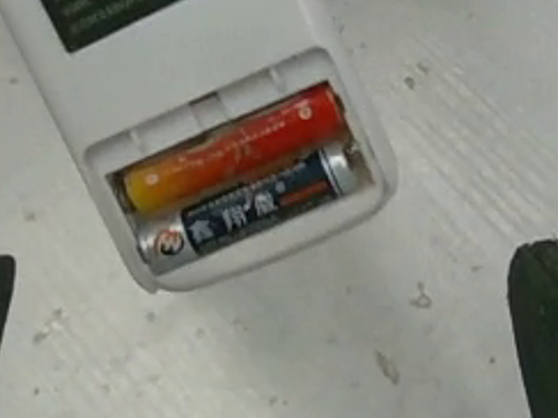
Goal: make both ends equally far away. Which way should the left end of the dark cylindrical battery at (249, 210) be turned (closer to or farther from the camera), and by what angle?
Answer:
turn it 11° closer to the camera
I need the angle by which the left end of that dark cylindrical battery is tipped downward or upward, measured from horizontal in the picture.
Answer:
24° downward
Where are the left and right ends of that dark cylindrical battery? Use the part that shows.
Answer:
(142, 257) and (355, 164)
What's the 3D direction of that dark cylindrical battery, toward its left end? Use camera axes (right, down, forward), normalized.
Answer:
[-0.91, 0.39, 0.15]
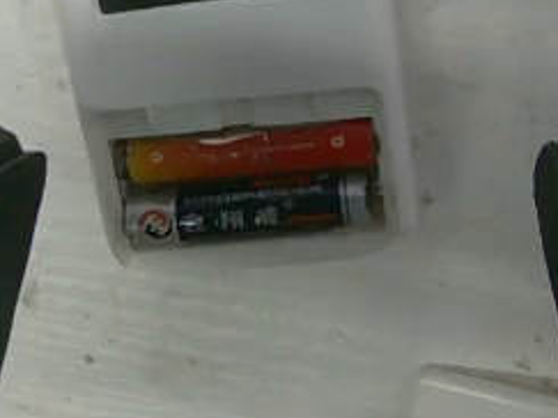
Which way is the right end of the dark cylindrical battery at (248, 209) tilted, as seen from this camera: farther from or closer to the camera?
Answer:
closer to the camera
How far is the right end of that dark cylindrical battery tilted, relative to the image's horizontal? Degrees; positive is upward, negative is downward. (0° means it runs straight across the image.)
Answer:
6
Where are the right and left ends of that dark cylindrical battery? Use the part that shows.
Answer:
(370, 197) and (124, 222)
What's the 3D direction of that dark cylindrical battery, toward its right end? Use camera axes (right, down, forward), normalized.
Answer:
[0.98, -0.10, -0.15]
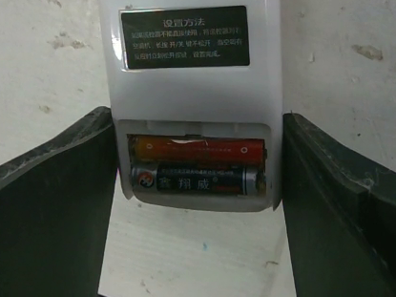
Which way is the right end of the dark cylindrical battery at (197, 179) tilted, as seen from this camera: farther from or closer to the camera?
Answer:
closer to the camera
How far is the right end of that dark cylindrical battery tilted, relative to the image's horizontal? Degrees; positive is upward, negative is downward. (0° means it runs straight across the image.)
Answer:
-2
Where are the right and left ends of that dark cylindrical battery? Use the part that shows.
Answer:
(263, 182) and (131, 177)
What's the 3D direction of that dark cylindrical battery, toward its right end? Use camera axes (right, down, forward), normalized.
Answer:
[0.99, 0.03, -0.16]
